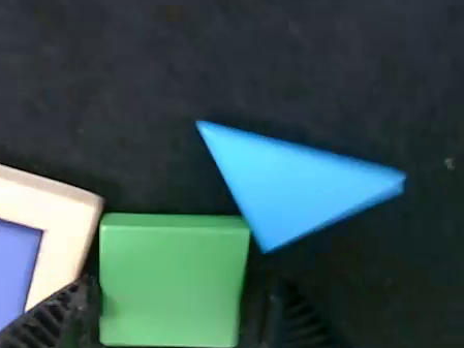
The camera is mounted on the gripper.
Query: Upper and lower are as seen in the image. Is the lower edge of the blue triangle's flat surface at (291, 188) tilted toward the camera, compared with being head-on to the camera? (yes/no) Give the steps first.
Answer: Normal (right, down, forward): [0.15, 0.23, -0.96]
Result: No
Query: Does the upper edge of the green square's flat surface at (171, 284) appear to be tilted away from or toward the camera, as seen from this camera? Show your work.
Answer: Normal (right, down, forward): [0.16, 0.29, -0.94]
Result: Toward the camera
